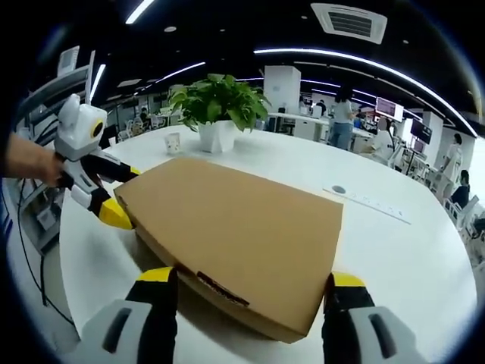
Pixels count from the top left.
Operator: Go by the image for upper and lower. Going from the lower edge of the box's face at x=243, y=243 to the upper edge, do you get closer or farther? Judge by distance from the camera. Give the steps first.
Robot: Normal (right, down, forward): [-0.01, -0.88, -0.47]
Result: Farther.
